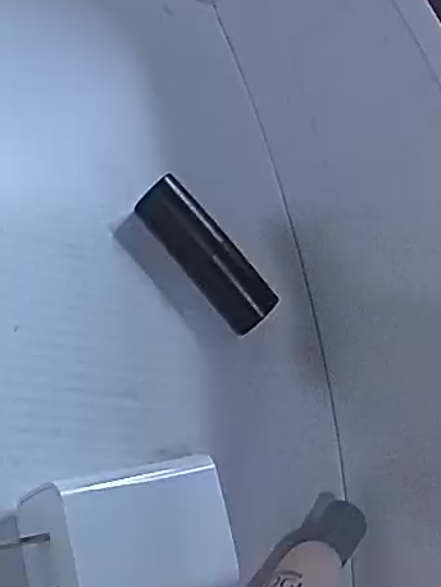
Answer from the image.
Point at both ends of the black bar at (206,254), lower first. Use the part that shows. (260,322) and (150,187)
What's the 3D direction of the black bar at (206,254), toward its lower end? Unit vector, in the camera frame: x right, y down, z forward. x=0.65, y=0.76, z=0.07
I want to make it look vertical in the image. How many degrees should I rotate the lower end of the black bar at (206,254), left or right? turn it left by 39 degrees
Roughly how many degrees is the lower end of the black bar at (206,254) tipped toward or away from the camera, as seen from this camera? away by 2 degrees
